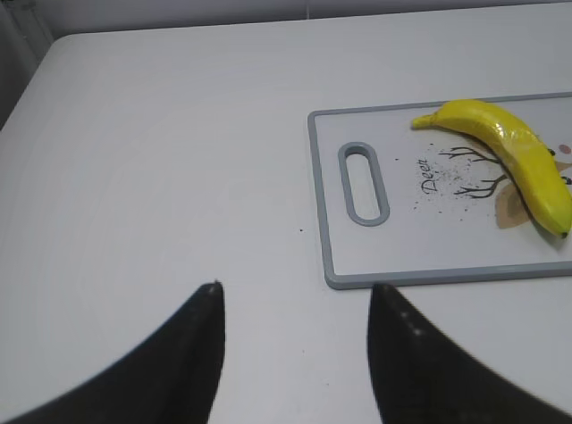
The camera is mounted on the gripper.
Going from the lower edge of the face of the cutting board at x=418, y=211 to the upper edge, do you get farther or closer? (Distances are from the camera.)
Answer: Farther.
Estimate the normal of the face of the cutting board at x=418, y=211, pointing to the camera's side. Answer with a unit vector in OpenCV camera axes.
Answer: x=-0.06, y=-0.61, z=-0.79
